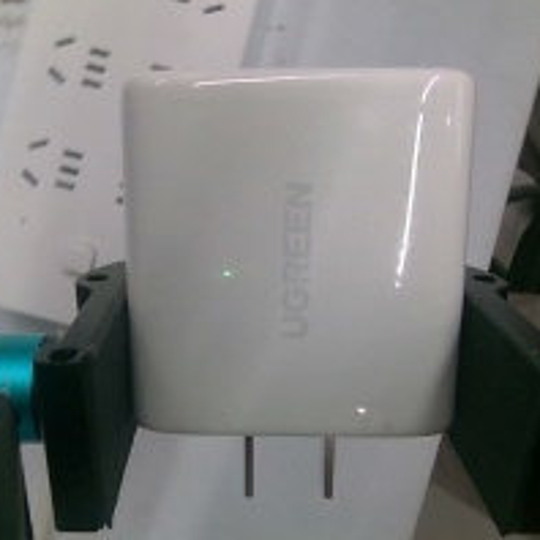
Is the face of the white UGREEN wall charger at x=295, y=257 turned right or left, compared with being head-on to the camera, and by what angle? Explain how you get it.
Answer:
Normal (right, down, forward): [0.05, 0.16, -0.99]
Result: 5 deg right.
